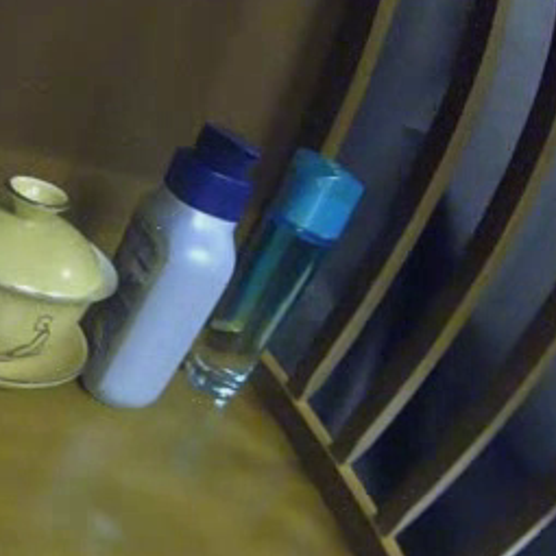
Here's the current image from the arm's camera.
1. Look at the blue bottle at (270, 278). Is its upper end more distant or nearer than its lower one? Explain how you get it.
Ends: upper (331, 161); lower (198, 393)
Axis, lower to upper (right, down, forward): [0.47, -0.81, -0.35]
Result: nearer
